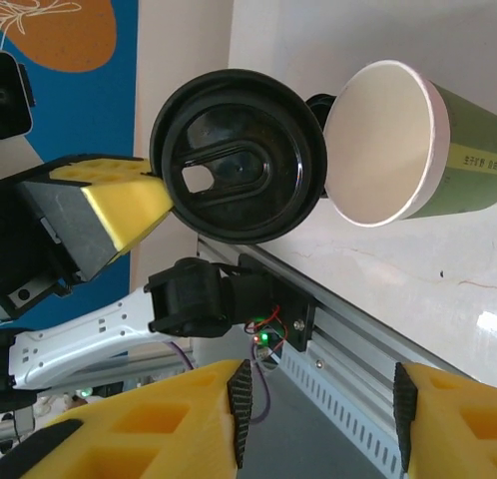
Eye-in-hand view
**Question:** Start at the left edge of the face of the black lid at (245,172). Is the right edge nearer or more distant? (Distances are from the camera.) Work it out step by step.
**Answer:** Normal (right, down, forward): [-0.16, 0.24, -0.96]
Result: nearer

